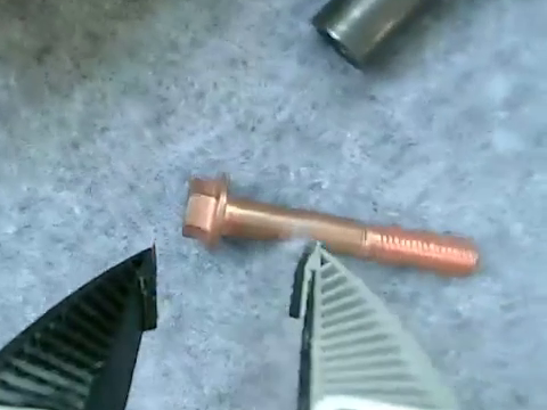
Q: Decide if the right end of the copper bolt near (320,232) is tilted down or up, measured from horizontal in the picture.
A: down
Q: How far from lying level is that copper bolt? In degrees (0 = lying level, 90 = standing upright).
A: 1°
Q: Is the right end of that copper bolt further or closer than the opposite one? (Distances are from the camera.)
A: further
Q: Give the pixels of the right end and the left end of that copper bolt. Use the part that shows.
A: (479,261) and (184,207)
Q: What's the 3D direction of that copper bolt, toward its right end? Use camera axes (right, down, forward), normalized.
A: [0.98, 0.18, 0.13]
